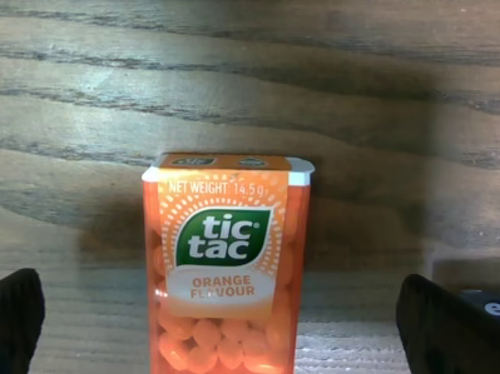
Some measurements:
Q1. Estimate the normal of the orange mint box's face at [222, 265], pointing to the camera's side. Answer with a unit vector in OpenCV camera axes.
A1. (0.04, 0.30, -0.95)

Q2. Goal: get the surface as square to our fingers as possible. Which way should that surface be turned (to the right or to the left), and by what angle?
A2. turn it to the left by 1°

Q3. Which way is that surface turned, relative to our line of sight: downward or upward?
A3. downward

